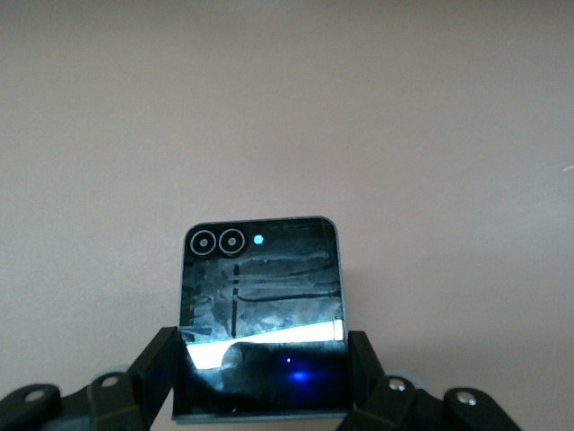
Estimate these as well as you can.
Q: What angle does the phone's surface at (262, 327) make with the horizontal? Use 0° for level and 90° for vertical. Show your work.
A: Normal (right, down, forward): [-0.07, -0.36, -0.93]
Up: [0.02, -0.25, -0.97]
Result: 9 deg.
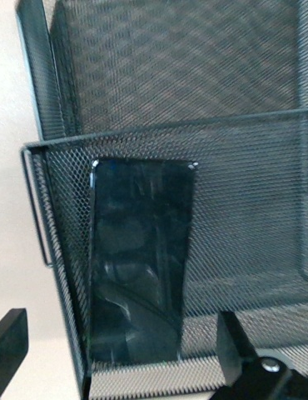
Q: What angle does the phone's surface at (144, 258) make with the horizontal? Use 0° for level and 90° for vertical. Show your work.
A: Normal (right, down, forward): [0.01, 0.26, -0.96]
Up: [0.03, 0.21, -0.98]
Result: 3 deg.
